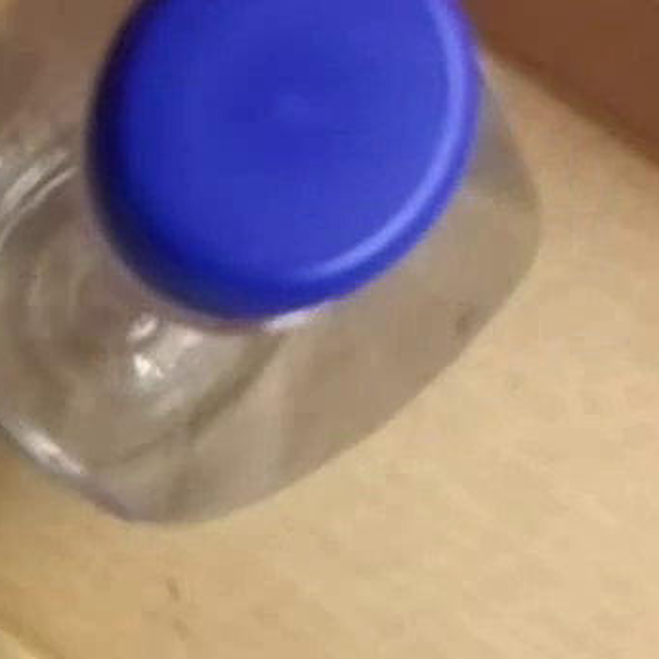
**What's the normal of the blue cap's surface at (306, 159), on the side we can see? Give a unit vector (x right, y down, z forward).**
x=0.16, y=-0.04, z=-0.99

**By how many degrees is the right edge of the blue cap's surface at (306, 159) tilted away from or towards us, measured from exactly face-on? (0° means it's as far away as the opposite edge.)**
away by 8 deg

